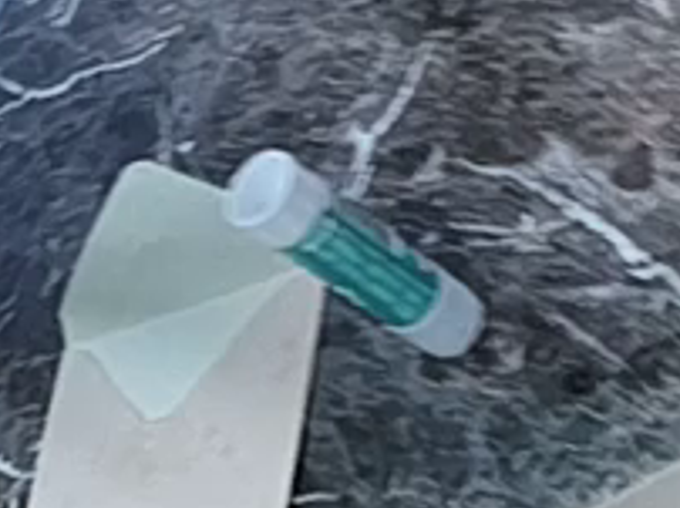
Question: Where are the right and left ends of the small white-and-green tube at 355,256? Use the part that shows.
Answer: 474,341 and 235,173

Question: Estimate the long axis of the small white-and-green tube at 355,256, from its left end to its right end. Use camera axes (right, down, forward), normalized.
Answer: (0.65, 0.45, 0.61)

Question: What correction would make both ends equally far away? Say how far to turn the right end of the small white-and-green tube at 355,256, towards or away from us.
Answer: Turn it towards us by 39°.

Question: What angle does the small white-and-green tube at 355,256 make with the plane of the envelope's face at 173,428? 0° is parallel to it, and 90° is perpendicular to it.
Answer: 90°.

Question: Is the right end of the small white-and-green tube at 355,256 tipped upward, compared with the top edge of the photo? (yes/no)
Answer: No.

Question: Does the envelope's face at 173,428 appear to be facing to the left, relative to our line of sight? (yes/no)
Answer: Yes.

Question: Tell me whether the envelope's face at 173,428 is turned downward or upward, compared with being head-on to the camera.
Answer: Up.

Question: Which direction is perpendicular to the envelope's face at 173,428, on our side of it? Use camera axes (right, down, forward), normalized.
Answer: (-0.66, -0.45, -0.60)

